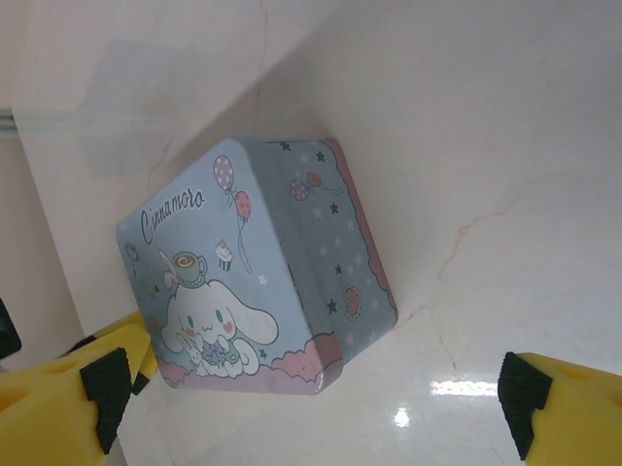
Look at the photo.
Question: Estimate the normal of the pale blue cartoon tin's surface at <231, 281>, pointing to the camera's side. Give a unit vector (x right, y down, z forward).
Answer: x=-0.63, y=0.20, z=-0.75

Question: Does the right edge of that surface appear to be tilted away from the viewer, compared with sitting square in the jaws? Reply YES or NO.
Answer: NO

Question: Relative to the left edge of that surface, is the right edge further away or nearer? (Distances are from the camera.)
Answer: Nearer

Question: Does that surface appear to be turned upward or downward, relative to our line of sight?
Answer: Down

